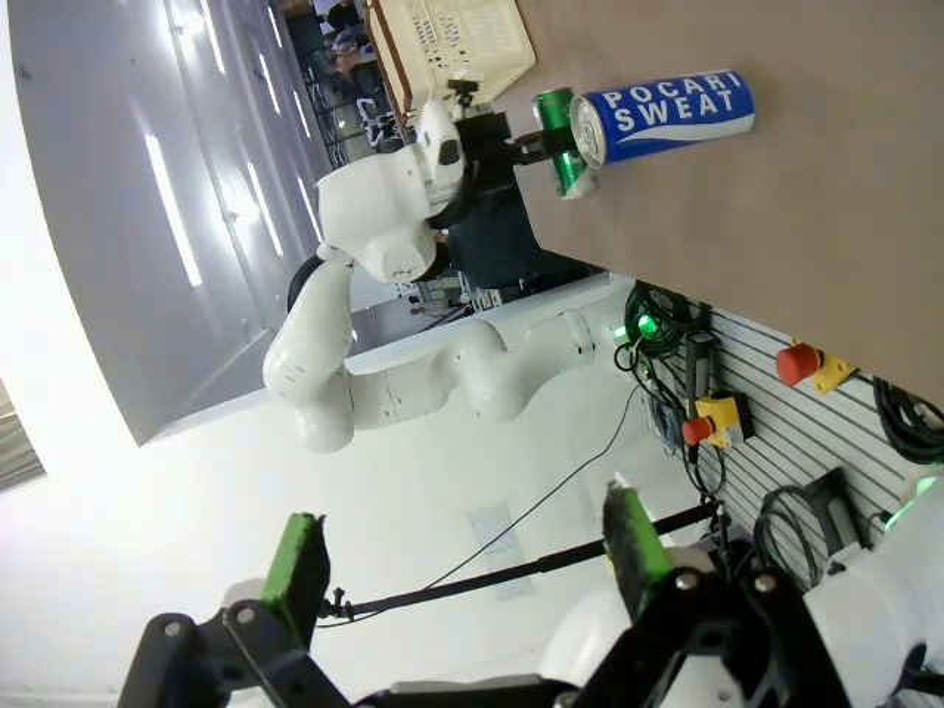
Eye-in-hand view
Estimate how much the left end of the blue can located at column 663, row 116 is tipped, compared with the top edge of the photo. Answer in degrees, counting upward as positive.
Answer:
-13
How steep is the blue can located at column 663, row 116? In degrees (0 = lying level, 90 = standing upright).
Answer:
89 degrees
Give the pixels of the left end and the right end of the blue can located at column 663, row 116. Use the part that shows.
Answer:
column 575, row 139 and column 751, row 97
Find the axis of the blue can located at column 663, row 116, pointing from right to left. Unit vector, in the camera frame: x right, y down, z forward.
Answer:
[-0.93, 0.35, -0.04]
